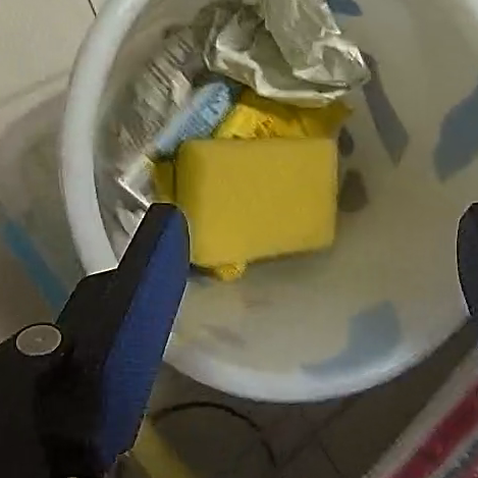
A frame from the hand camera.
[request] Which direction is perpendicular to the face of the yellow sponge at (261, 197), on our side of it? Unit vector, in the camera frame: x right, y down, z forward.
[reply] (0.49, 0.10, -0.87)
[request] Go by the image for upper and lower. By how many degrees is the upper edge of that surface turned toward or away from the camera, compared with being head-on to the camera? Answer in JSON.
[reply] {"direction": "toward", "degrees": 3}
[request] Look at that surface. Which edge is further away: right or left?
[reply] the right edge
